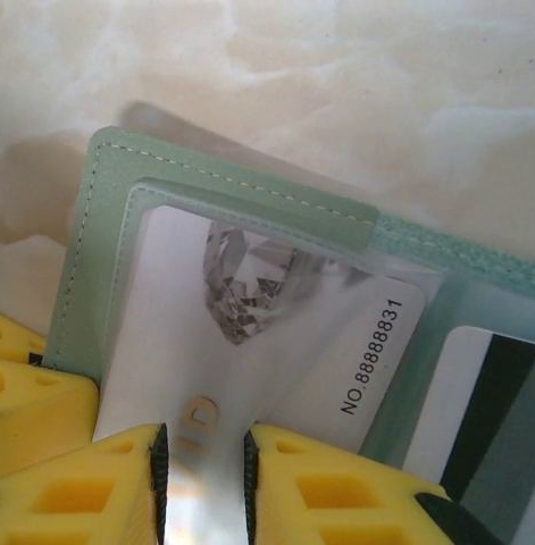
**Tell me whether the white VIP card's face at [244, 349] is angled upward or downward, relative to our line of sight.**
down

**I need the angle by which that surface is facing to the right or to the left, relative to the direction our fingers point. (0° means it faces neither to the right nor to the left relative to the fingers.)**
13 degrees left

